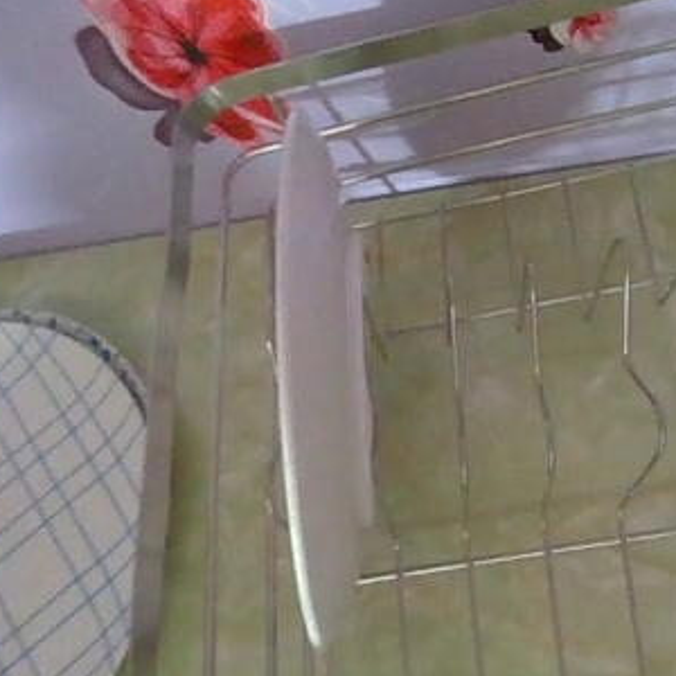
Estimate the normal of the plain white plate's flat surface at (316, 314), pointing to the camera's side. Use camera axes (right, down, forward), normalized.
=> [0.94, -0.14, -0.31]
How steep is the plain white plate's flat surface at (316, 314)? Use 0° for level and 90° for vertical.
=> 87°
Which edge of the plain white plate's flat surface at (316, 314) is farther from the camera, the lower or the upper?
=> the upper edge
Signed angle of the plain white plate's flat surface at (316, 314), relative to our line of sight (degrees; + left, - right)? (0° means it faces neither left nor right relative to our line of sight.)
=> -71
